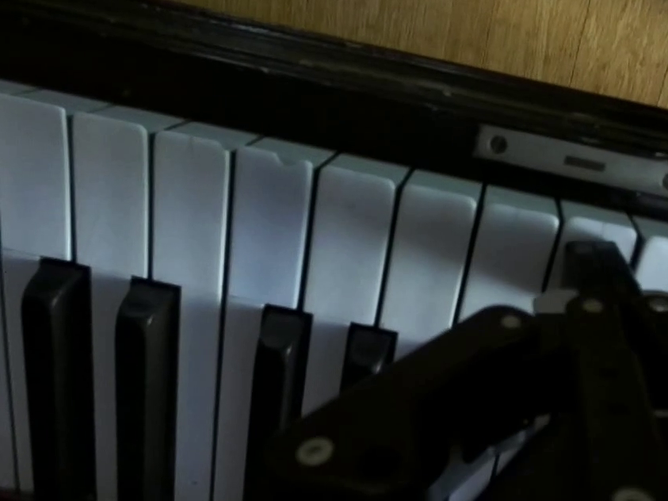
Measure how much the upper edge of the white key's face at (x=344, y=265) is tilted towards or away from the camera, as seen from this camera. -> Towards by 23°
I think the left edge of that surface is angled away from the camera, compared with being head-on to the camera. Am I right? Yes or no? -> Yes
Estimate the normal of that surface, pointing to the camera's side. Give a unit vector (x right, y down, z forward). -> [-0.27, 0.36, -0.89]
